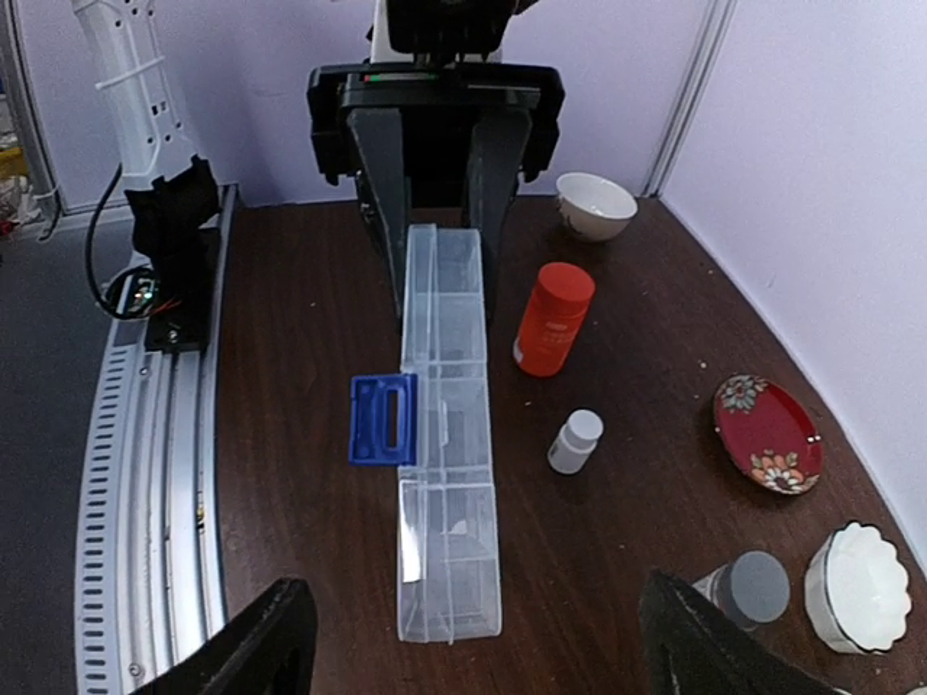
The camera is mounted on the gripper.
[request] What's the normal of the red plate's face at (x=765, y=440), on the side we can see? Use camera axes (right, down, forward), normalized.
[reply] (0.12, -0.65, -0.75)
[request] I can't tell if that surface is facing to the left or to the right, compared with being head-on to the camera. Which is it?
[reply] right
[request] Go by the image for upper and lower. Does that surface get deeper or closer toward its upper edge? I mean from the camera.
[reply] deeper
